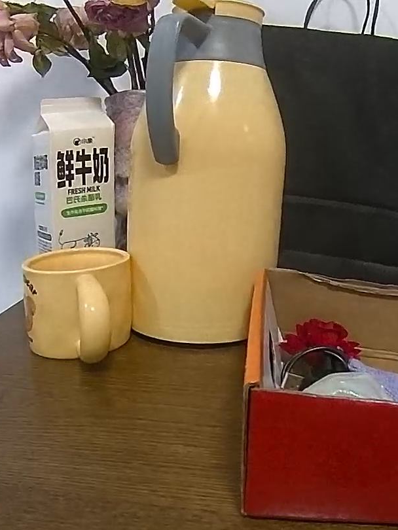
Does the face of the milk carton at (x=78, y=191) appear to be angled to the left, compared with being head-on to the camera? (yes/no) no
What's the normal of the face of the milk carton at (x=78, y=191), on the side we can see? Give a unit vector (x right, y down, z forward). [0.52, 0.19, -0.83]
